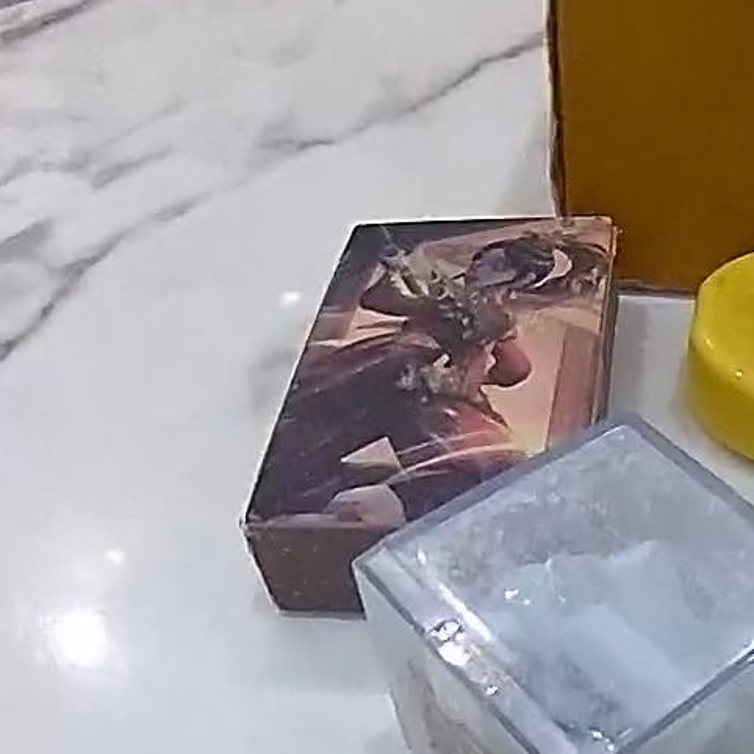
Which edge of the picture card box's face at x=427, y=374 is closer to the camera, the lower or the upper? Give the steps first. Normal (right, down, forward): (-0.19, -0.75, -0.64)
Result: lower
